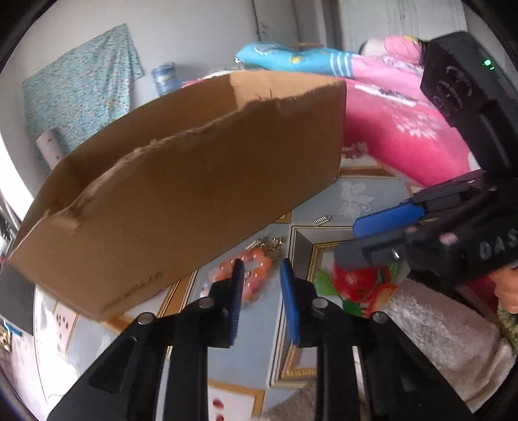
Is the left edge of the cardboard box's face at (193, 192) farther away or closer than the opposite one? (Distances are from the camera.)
closer
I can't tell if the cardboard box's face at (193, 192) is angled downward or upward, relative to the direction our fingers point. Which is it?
downward
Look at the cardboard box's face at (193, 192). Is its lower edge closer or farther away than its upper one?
farther away
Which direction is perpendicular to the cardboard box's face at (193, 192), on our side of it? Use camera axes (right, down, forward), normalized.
(0.57, 0.56, -0.61)
